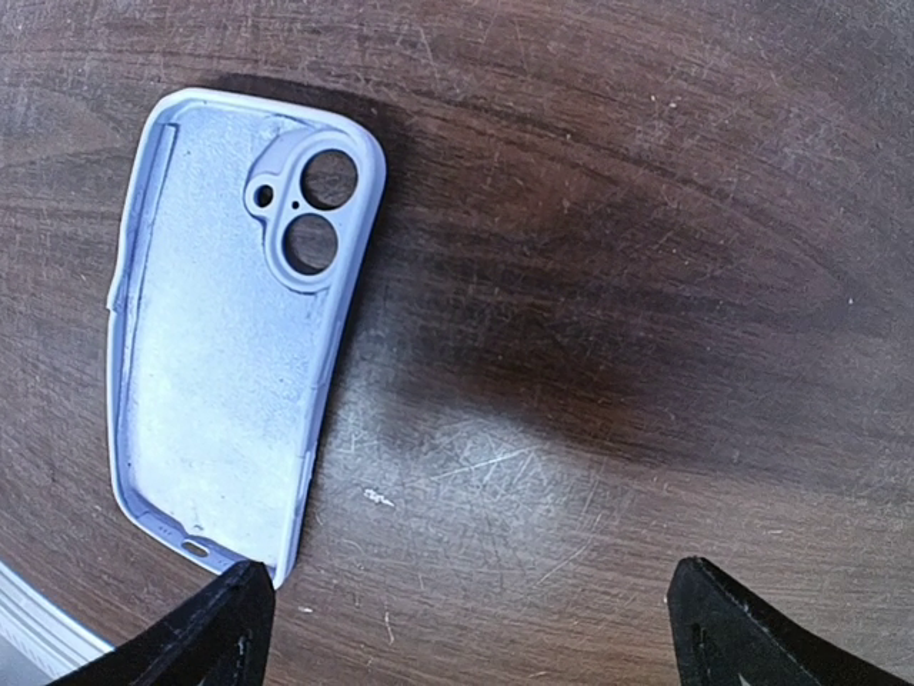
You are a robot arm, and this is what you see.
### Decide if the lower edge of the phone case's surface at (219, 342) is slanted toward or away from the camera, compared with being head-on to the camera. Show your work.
Normal (right, down, forward): [-0.13, 0.23, -0.97]
Result: Away

